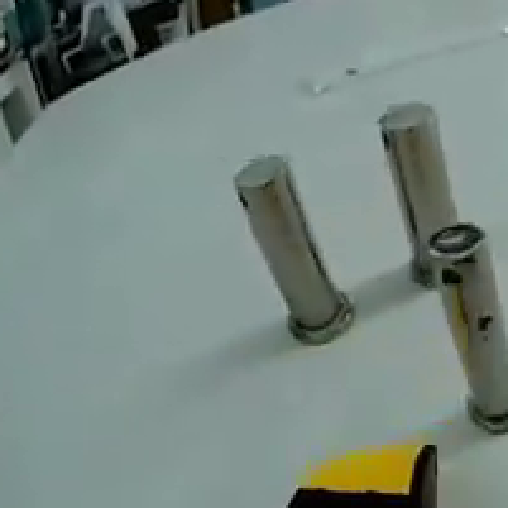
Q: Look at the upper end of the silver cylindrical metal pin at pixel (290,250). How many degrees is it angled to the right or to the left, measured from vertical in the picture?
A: 23 degrees left
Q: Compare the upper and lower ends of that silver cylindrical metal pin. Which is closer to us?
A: Upper
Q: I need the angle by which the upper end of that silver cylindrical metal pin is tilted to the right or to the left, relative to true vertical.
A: 0 degrees
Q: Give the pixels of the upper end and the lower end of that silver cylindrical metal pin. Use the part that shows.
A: (255,159) and (331,339)
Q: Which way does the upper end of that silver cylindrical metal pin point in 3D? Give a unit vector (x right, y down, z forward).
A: (-0.38, -0.78, -0.50)
